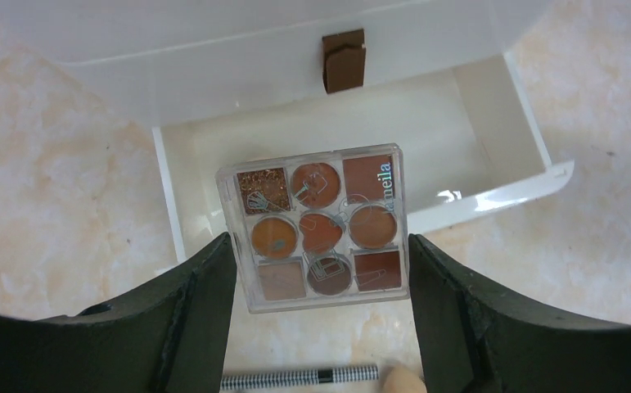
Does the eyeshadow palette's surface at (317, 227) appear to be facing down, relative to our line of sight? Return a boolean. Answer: true
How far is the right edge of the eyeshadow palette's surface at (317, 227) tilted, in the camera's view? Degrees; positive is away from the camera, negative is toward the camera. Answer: -2
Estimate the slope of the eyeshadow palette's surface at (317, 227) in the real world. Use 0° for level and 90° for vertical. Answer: 26 degrees
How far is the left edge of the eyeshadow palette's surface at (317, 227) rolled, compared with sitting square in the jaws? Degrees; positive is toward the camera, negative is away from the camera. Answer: -1
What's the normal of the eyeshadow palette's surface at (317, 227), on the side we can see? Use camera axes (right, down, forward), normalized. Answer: [-0.03, 0.28, -0.96]
